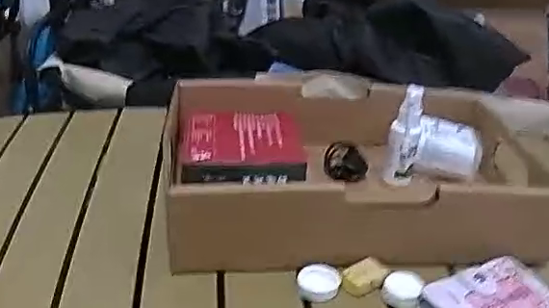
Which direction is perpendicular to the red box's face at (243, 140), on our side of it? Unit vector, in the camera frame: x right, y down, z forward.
x=0.07, y=-0.88, z=-0.47

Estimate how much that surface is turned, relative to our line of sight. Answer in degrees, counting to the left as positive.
-5

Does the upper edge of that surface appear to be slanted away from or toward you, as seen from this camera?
Away

